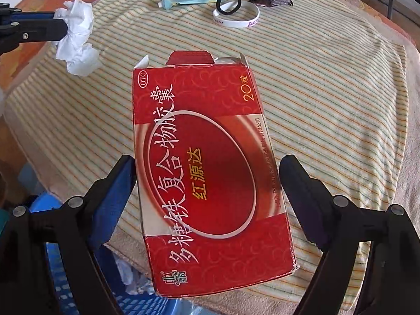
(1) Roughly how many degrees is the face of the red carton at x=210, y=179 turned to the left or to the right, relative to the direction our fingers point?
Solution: 8 deg to the right
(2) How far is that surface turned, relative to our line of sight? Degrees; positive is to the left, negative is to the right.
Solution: -7
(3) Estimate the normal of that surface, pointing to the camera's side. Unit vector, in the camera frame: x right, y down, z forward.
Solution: (0.11, -0.22, -0.97)
